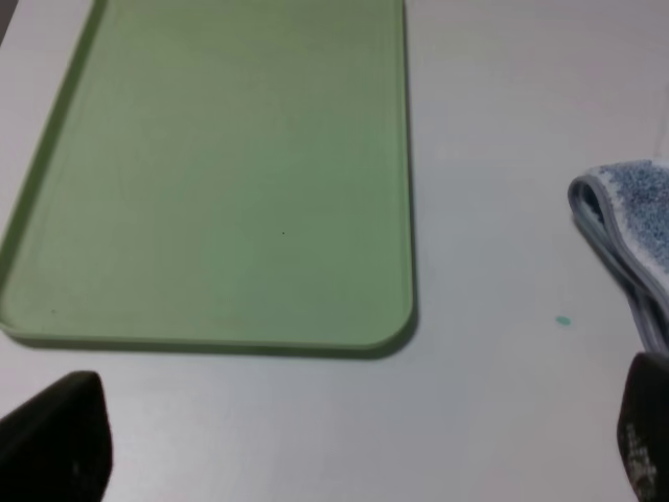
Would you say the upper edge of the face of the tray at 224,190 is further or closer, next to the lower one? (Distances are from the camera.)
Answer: further
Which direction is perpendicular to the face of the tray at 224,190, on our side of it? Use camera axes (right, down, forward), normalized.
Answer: x=0.03, y=-0.56, z=-0.83
